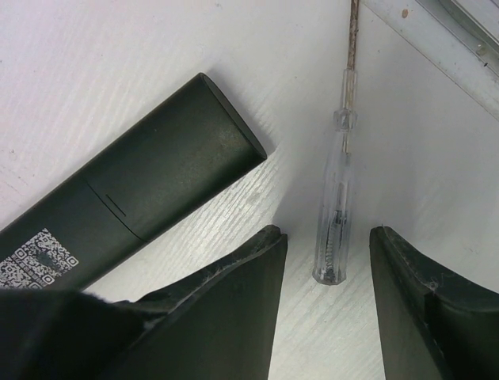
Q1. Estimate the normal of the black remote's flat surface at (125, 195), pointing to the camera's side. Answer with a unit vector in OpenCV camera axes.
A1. (-0.21, 0.27, -0.94)

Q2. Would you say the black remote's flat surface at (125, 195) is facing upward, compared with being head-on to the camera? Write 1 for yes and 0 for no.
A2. 0

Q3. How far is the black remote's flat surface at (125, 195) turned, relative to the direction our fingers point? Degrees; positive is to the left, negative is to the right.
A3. -1

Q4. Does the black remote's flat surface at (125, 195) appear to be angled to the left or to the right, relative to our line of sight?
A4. left

